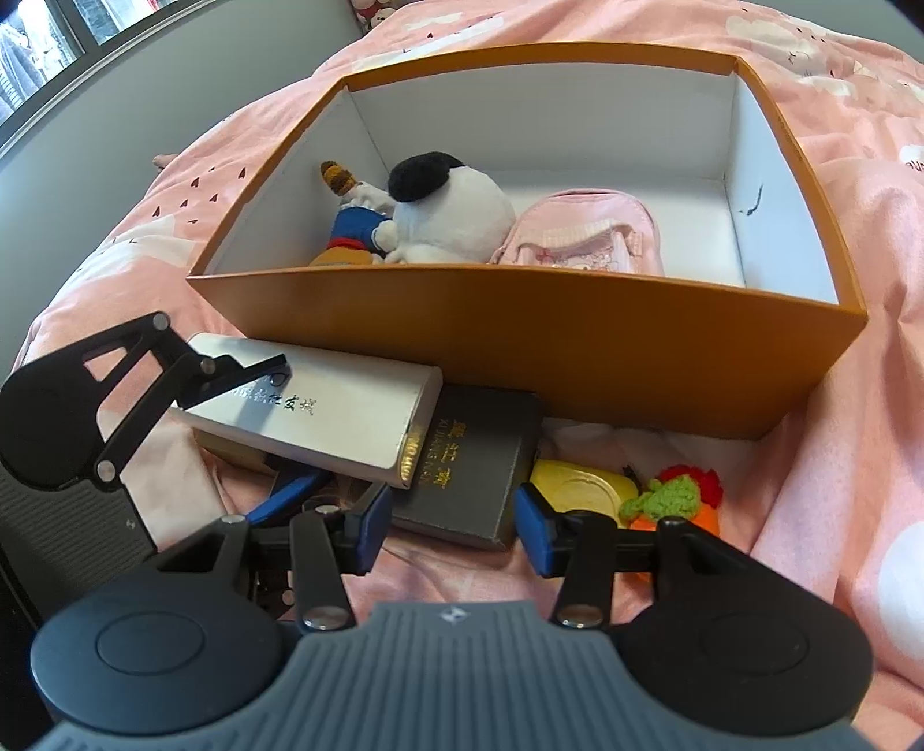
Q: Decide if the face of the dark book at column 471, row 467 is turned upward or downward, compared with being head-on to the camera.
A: up
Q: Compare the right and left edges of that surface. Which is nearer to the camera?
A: right
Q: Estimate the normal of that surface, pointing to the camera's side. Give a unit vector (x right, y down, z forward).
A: x=-0.26, y=-0.40, z=-0.88
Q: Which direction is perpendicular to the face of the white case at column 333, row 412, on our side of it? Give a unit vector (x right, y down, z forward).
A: x=-0.11, y=-0.51, z=-0.85
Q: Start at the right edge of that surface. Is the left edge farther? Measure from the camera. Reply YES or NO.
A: YES
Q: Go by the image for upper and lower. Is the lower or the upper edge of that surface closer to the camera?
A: lower
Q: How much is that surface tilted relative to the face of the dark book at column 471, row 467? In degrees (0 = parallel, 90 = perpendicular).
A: 11°
